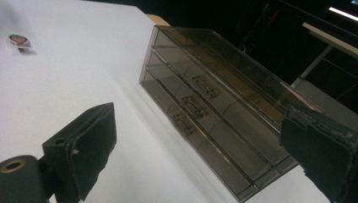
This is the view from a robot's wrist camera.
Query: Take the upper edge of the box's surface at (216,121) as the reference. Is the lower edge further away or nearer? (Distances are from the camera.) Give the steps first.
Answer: Normal (right, down, forward): (-0.70, 0.19, -0.69)
Result: Further away.
